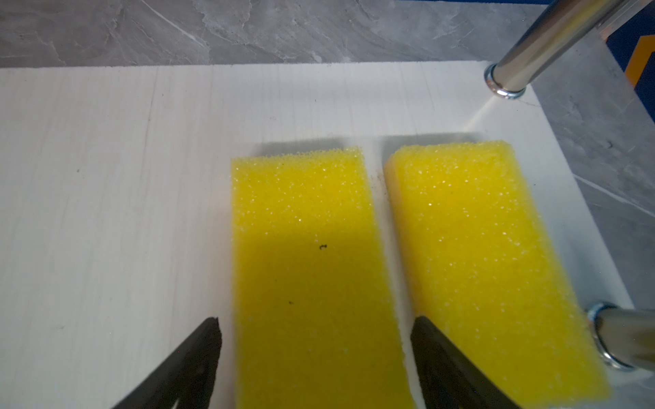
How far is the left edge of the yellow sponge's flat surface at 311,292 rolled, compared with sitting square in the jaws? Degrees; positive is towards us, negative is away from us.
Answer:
4
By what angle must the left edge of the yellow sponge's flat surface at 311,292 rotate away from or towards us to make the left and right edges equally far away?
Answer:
Turn it away from us by 2 deg.
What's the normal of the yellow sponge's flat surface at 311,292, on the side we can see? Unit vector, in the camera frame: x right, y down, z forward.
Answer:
x=0.10, y=-0.28, z=-0.95
